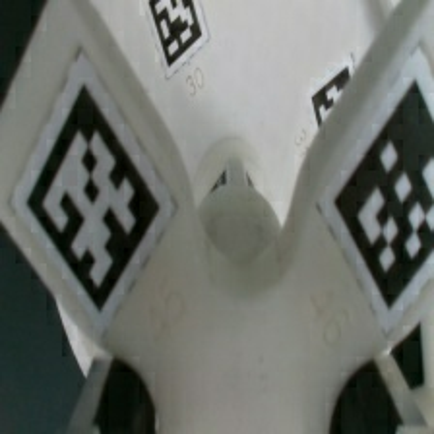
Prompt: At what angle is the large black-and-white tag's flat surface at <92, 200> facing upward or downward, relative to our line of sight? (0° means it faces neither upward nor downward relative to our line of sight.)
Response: Down by 22°.

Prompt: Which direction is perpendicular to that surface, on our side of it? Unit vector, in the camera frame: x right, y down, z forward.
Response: (0.01, 0.38, -0.92)

